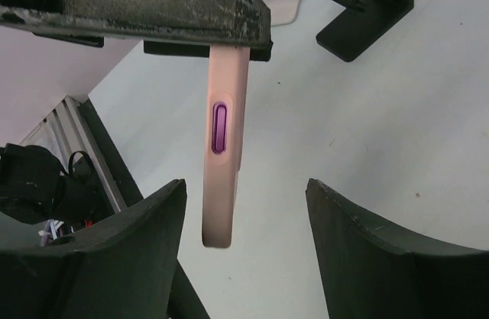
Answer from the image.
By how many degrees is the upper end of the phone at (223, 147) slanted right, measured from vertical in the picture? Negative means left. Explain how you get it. Ends: upper (231, 45); lower (216, 247)
Result: 4
